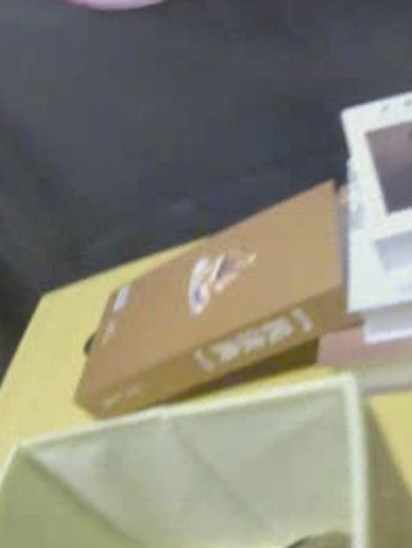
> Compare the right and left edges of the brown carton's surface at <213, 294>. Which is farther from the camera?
the left edge
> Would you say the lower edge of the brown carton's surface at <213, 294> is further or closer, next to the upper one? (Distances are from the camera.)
closer
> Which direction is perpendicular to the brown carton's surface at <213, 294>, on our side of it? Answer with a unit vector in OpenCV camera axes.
[-0.60, -0.69, -0.41]
